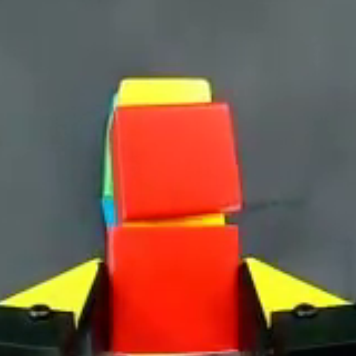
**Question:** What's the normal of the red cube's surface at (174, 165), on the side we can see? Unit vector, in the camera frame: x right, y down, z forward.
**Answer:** (0.14, -0.17, -0.98)

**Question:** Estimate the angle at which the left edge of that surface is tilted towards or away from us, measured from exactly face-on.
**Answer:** 8° towards

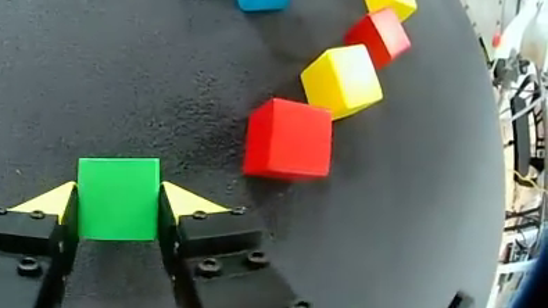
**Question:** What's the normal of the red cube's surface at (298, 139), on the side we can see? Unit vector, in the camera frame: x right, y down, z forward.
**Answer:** (0.42, -0.13, -0.90)

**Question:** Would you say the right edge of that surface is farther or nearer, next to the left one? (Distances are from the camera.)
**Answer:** Farther

